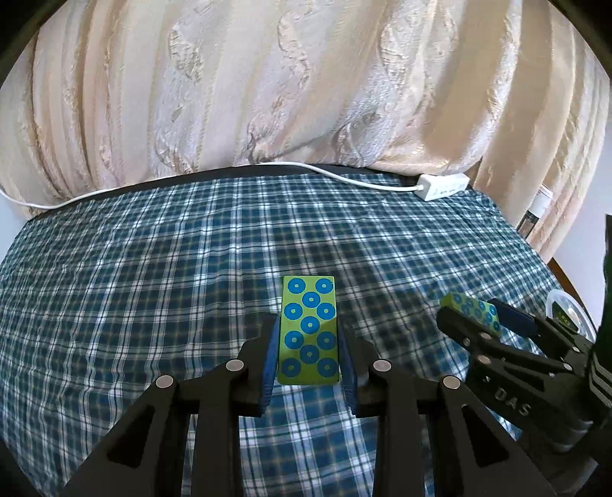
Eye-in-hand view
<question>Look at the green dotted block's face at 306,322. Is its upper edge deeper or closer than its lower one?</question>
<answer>Deeper</answer>
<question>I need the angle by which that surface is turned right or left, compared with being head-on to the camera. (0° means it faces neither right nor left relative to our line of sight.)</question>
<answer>0°</answer>
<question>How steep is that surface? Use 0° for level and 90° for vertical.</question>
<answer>10°</answer>
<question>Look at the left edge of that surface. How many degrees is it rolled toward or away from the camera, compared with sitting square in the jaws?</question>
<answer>1° away</answer>
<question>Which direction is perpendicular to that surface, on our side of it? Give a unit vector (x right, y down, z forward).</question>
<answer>(-0.01, -0.63, -0.77)</answer>
